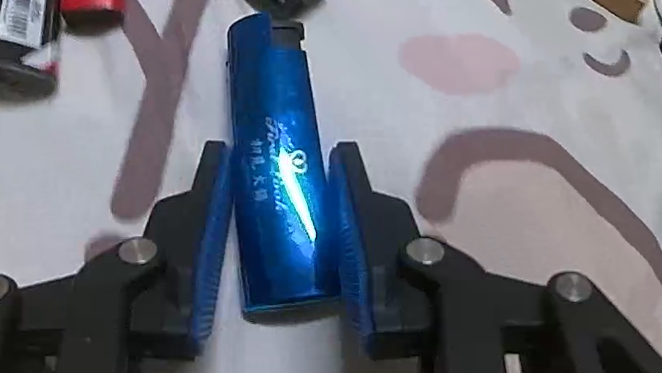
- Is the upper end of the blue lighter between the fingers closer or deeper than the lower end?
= deeper
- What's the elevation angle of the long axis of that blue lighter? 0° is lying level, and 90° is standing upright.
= 3°
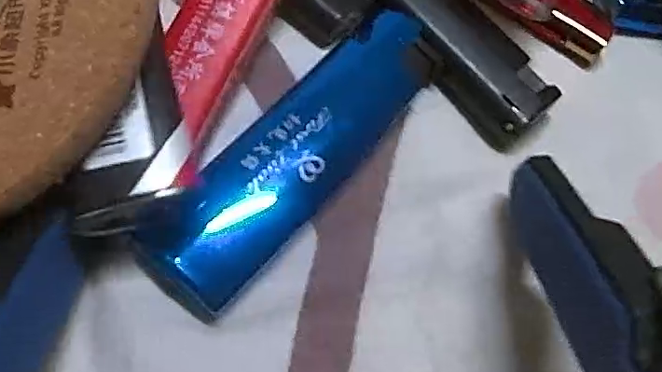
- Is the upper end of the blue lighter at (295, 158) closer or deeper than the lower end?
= deeper
